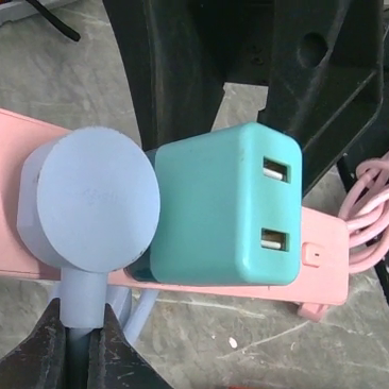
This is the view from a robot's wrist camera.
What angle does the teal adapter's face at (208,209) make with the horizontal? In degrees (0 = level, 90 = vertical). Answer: 51°
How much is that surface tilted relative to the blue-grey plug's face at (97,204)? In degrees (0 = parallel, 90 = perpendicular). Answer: 67°
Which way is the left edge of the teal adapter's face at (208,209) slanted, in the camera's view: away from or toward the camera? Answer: Away
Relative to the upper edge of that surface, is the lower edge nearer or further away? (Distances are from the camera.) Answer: Nearer
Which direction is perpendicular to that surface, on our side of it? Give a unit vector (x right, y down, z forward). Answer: x=-0.56, y=-0.23, z=-0.79
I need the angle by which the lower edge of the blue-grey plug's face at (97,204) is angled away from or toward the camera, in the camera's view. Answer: Toward by 6°
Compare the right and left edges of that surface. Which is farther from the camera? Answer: Right
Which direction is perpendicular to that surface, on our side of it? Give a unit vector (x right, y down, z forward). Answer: x=0.53, y=-0.11, z=-0.84
